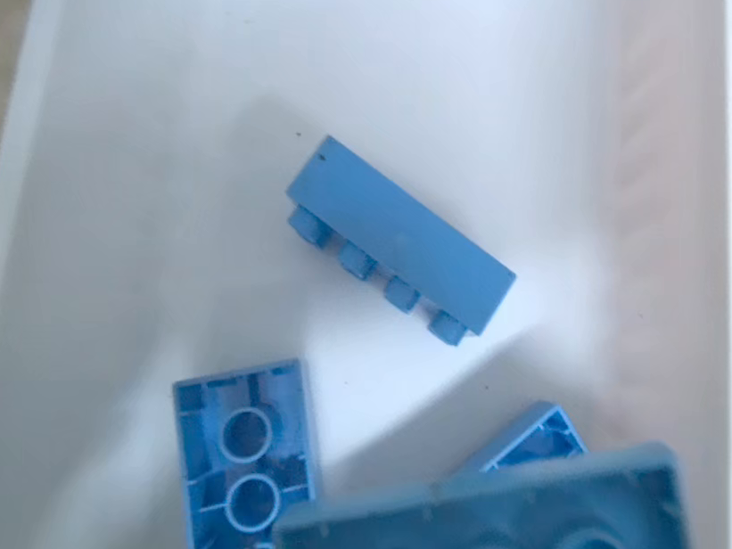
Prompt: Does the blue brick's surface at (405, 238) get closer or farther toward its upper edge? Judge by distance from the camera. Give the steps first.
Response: Normal (right, down, forward): (-0.03, -0.12, -0.99)
Result: farther

